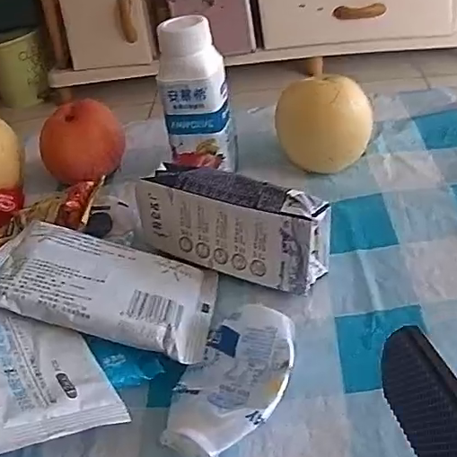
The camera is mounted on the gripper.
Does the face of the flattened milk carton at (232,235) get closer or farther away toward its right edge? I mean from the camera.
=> closer
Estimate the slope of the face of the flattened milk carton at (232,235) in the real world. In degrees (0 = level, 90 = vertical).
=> 75°
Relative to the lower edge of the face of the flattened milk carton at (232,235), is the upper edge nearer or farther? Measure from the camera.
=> nearer
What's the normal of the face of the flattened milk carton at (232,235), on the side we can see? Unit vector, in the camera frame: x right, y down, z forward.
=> (-0.52, 0.40, -0.75)
